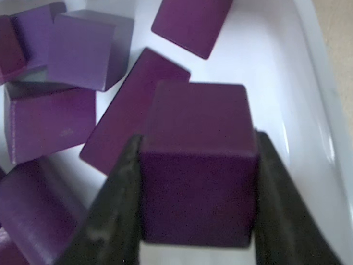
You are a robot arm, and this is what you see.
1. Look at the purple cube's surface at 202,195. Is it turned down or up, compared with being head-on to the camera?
down
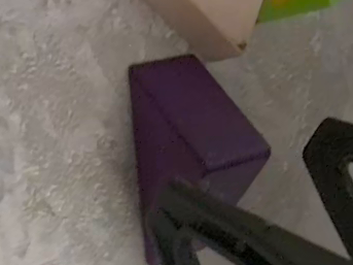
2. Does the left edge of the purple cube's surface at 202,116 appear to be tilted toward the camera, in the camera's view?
yes
